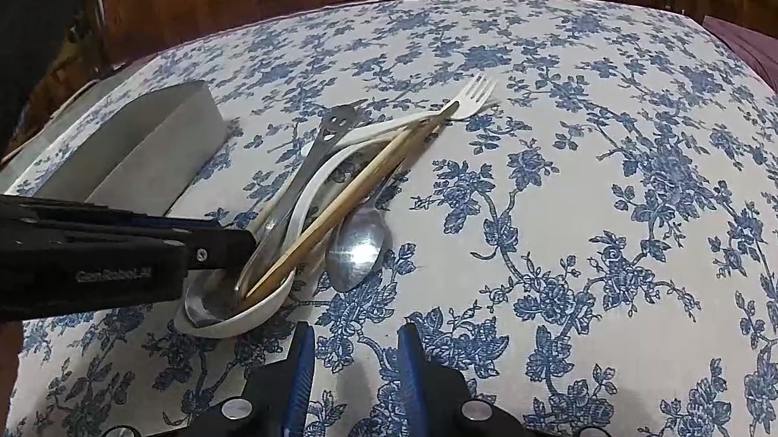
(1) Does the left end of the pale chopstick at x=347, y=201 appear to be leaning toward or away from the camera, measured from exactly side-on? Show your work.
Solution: Ends: left x=242, y=308; right x=453, y=97
Axis, right to left (right, down, forward): x=-0.51, y=0.60, z=-0.62
Result: Toward the camera.
